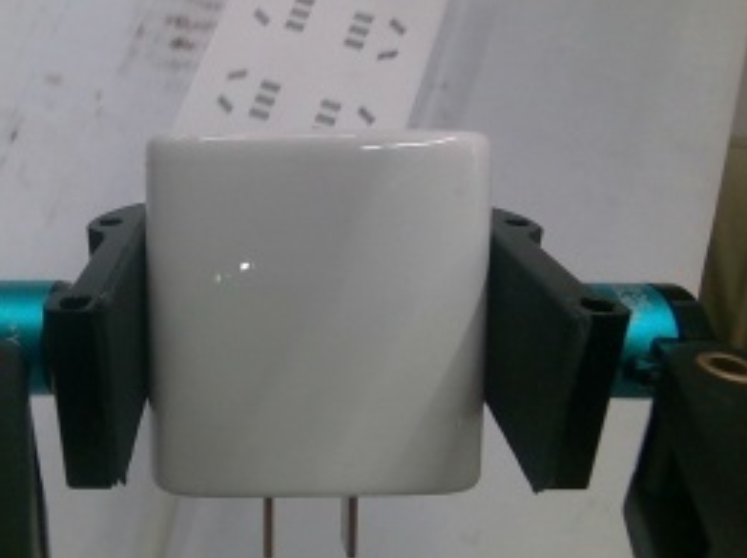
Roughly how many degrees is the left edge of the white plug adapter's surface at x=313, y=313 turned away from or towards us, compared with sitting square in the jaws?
Towards by 2°.
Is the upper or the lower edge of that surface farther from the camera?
Lower.
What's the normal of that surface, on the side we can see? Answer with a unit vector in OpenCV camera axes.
x=0.22, y=0.14, z=-0.97
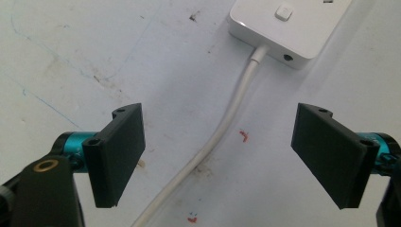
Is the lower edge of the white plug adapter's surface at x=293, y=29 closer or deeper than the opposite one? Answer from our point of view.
Closer.
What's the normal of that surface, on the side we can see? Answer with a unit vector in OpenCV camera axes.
x=-0.13, y=-0.10, z=-0.99
